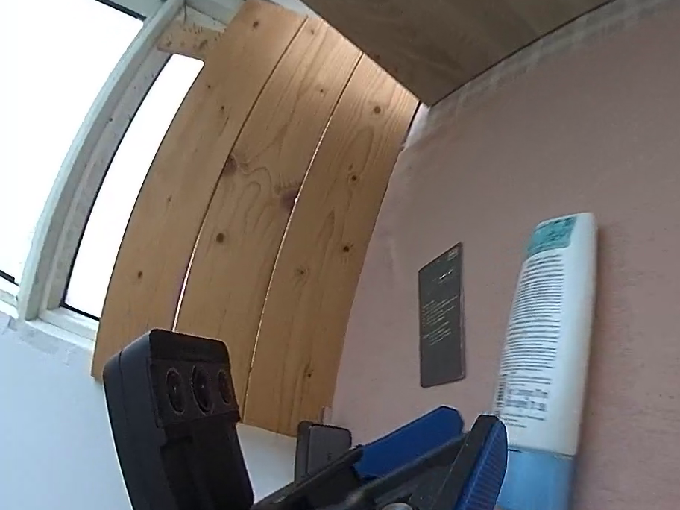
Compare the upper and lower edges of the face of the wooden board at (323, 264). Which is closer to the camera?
lower

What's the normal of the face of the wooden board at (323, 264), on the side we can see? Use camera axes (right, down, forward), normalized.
x=0.10, y=-0.21, z=-0.97

